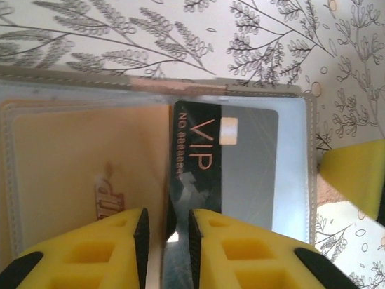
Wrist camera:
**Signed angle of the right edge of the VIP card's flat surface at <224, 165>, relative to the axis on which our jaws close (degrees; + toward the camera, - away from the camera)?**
-28

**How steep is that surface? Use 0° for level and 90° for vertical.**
2 degrees

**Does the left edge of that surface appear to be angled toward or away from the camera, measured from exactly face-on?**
Toward the camera

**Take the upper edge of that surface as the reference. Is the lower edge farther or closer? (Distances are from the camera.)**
Farther

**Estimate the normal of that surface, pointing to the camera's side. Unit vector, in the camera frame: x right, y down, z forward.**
x=0.55, y=0.10, z=-0.83

